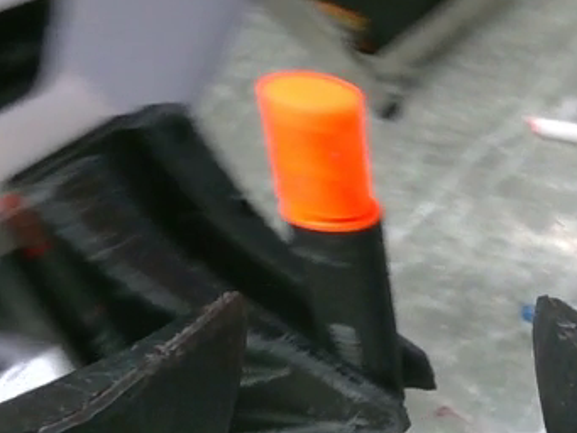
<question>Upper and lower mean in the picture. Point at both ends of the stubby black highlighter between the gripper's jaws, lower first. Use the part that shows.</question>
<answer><374, 397> and <301, 68></answer>
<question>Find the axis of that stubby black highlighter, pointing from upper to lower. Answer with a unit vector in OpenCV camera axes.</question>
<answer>x=0.22, y=0.82, z=0.53</answer>
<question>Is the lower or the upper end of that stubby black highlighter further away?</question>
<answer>lower</answer>
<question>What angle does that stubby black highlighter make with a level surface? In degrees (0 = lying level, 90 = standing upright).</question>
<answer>51 deg</answer>
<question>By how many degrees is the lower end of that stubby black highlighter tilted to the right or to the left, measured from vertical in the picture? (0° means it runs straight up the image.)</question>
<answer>13 deg right</answer>
